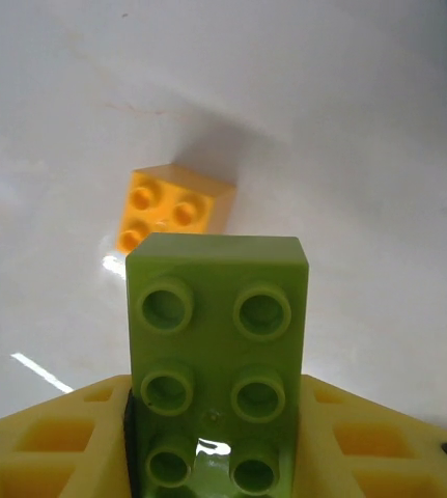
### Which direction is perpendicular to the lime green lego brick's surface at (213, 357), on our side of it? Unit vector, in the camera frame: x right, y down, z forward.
(-0.04, 0.21, -0.98)

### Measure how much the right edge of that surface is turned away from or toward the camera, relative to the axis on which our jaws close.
4° toward the camera.

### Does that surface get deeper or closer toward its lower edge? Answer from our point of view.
Deeper.

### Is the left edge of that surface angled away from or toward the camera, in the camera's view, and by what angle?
4° away from the camera.

